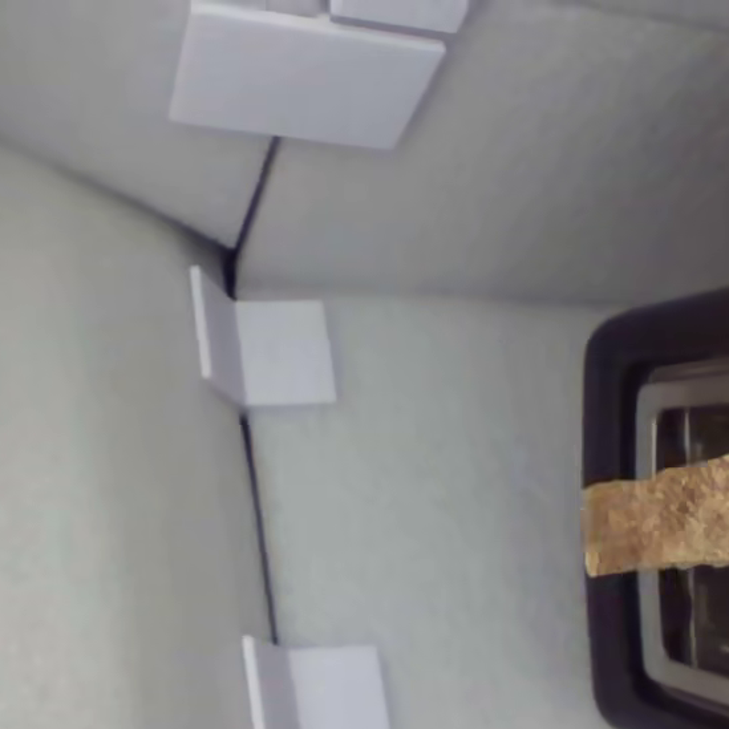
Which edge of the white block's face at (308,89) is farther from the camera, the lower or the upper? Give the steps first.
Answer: Normal (right, down, forward): [0.07, 0.89, -0.44]
Result: lower
